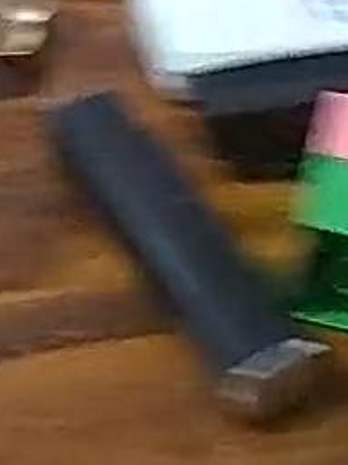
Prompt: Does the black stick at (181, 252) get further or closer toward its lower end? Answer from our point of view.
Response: closer

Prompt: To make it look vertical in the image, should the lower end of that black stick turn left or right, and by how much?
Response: turn it 35° left

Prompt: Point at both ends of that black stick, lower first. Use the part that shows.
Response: (293, 411) and (68, 93)

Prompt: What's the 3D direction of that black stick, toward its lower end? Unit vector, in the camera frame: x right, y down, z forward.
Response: x=0.49, y=0.69, z=-0.54

